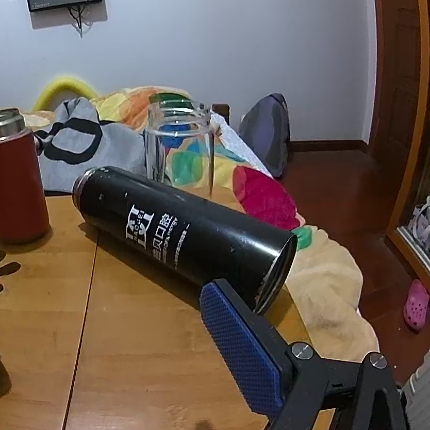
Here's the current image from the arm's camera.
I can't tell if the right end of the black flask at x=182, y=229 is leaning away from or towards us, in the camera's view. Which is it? towards
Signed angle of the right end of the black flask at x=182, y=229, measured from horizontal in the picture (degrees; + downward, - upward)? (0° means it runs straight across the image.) 24
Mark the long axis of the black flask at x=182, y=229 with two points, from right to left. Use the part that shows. x=287, y=277 and x=74, y=181
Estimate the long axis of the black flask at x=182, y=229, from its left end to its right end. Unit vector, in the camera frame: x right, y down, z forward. [0.84, 0.32, -0.44]
